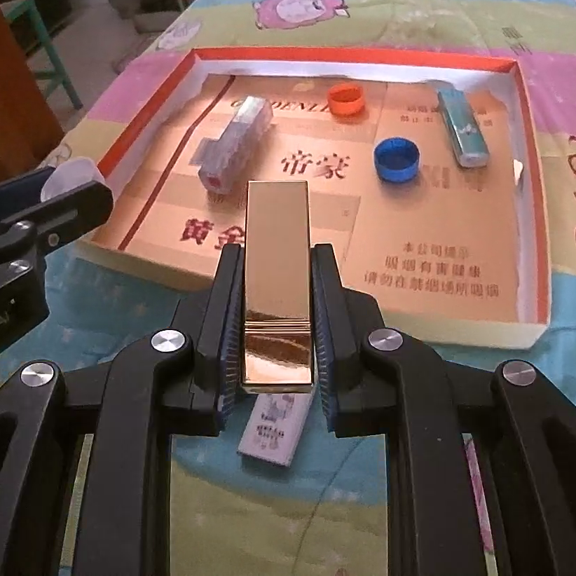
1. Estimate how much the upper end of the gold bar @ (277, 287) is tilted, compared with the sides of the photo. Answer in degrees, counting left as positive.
0
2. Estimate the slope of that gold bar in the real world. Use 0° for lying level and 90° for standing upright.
6°
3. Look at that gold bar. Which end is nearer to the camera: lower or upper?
lower
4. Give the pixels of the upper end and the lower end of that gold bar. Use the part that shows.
(276, 181) and (278, 392)
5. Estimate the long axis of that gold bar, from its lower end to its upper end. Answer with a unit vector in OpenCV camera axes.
(-0.02, -0.92, 0.39)
